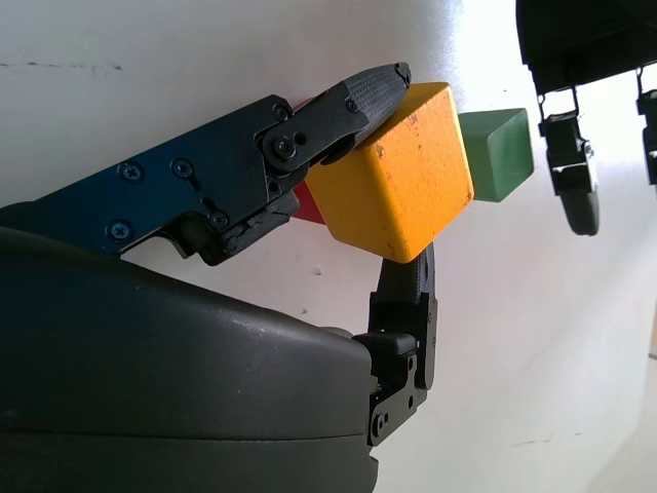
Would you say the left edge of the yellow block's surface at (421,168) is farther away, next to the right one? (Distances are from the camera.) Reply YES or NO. NO
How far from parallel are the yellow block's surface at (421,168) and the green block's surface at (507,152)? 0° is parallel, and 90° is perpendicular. 2 deg
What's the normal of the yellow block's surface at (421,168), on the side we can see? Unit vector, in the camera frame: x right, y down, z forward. [0.55, 0.17, -0.82]
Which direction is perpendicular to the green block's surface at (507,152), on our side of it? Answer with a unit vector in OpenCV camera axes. [0.52, 0.19, -0.83]
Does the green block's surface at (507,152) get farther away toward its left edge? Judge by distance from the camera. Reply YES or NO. NO
